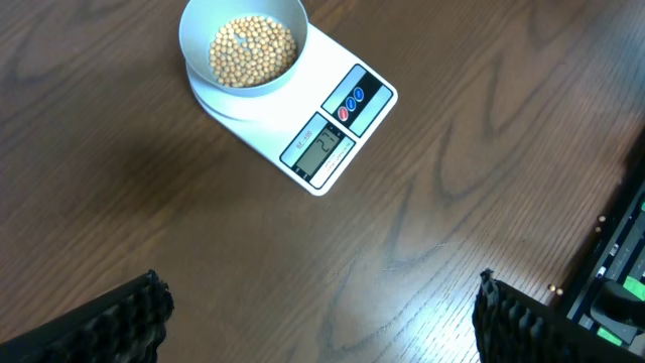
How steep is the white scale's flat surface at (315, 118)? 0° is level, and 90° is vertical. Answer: 6 degrees
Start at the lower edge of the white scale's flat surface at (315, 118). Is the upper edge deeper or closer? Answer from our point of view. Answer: Deeper
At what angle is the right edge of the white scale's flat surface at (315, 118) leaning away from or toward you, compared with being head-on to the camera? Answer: Away from me by 6 degrees
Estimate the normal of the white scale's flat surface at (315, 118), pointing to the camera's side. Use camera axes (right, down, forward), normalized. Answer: (0.12, -0.12, -0.99)
